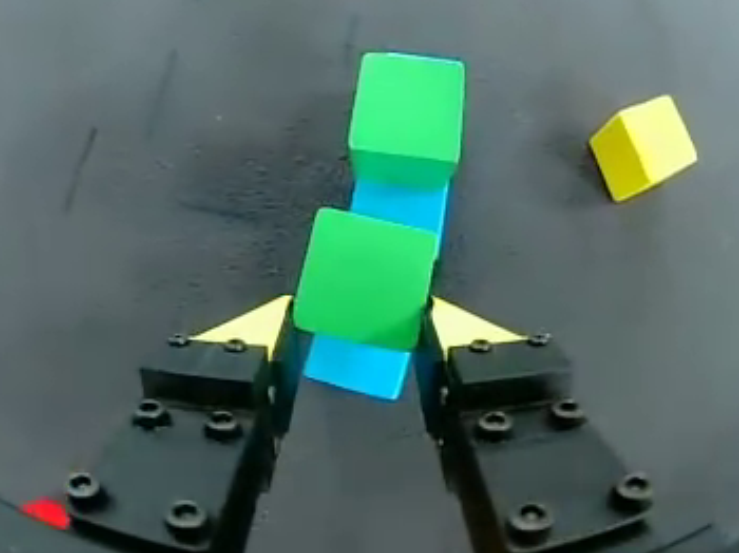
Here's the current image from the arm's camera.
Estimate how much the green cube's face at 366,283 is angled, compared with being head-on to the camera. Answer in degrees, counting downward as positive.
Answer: -2
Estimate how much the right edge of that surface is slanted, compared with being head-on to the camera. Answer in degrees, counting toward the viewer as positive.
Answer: 1
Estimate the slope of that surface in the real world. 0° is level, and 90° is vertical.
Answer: 1°
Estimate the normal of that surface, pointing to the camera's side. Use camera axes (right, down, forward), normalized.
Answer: (-0.01, -0.05, -1.00)
